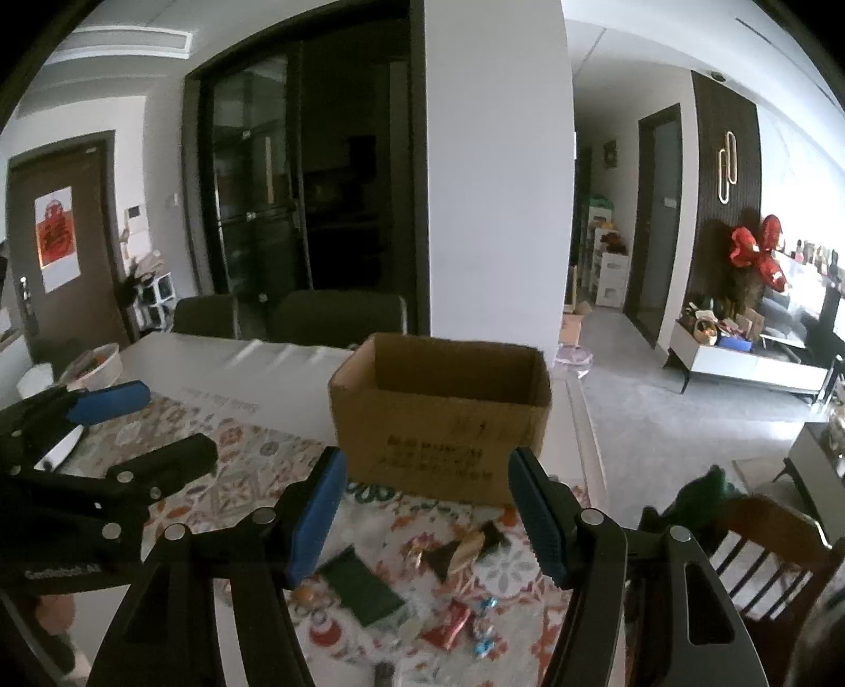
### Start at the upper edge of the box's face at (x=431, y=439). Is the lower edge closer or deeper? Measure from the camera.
deeper

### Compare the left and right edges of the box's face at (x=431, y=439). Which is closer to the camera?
right

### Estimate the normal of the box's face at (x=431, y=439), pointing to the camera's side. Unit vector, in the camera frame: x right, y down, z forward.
[-0.25, 0.40, -0.88]

